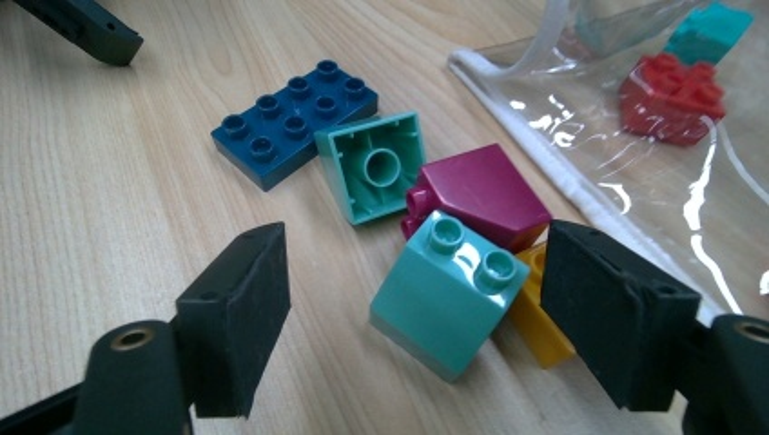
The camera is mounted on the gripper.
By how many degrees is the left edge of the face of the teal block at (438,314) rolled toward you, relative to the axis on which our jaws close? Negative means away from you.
-22
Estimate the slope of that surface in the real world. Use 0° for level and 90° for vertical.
51°
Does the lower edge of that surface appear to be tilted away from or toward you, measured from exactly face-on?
Away
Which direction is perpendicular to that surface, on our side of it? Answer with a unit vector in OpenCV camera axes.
[-0.37, 0.21, -0.91]
